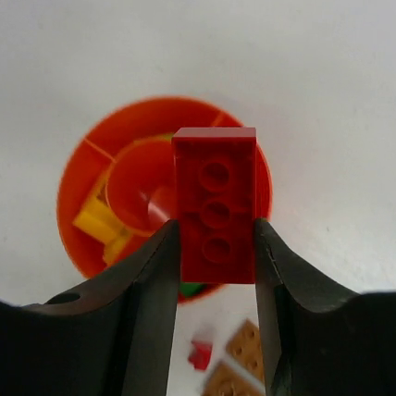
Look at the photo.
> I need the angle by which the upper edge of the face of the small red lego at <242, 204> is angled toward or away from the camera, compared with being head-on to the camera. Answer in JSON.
{"direction": "toward", "degrees": 22}
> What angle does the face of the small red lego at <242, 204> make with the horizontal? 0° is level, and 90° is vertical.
34 degrees
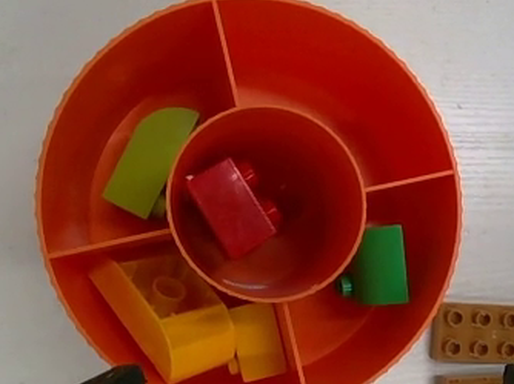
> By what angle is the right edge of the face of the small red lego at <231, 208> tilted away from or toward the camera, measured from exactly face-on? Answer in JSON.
{"direction": "away", "degrees": 6}
